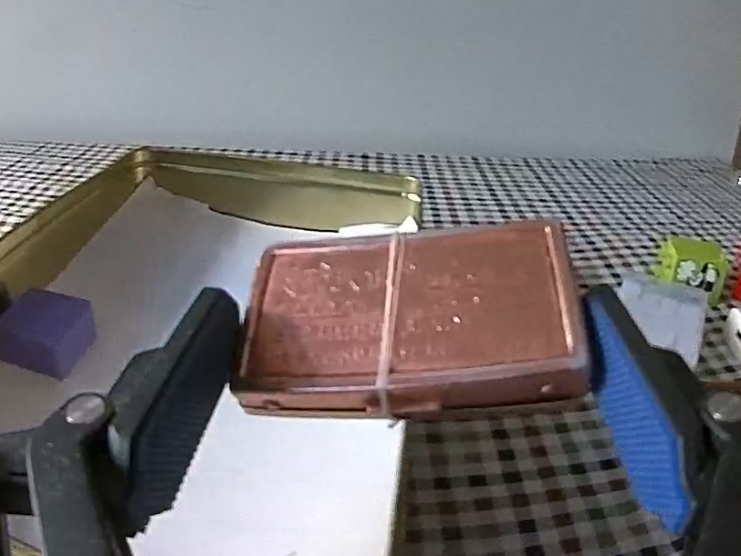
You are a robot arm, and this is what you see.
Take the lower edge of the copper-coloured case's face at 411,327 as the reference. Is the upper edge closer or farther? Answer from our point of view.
Farther.
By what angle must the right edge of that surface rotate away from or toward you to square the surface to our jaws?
Turn it away from me by 8°.
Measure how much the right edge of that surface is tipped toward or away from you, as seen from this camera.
Toward by 8°.
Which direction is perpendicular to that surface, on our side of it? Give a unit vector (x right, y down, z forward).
x=-0.18, y=-0.53, z=-0.83
